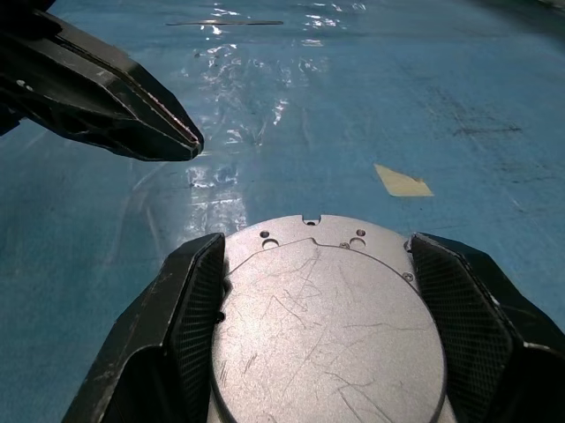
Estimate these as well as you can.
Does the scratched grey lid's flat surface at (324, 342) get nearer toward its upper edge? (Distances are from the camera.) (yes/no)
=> no
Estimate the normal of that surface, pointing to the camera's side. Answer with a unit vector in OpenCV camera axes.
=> x=-0.02, y=-0.75, z=-0.66
